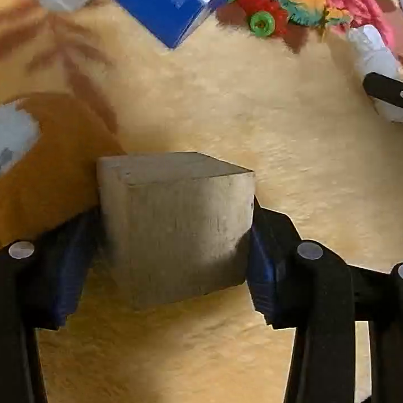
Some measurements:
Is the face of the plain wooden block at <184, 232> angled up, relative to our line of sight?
No.
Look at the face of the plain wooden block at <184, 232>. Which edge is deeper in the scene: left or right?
The right edge.
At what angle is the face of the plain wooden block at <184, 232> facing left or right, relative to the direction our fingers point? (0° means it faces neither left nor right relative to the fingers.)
Right by 17 degrees.
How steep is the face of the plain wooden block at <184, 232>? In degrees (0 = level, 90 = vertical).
34 degrees.
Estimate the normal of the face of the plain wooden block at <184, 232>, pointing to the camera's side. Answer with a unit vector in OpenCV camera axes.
x=0.38, y=0.26, z=-0.88
